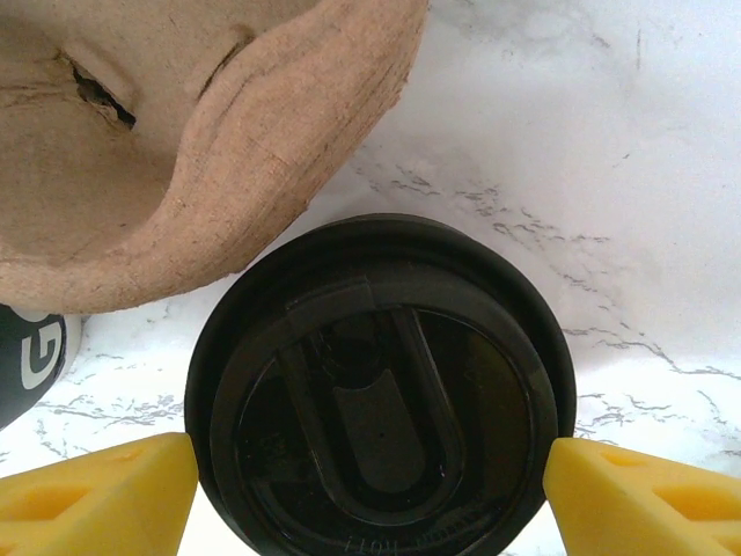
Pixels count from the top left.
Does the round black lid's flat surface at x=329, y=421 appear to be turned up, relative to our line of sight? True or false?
False.
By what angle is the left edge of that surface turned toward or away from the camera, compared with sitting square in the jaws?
0 degrees.
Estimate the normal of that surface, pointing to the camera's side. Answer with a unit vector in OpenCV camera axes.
x=-0.01, y=0.18, z=-0.98
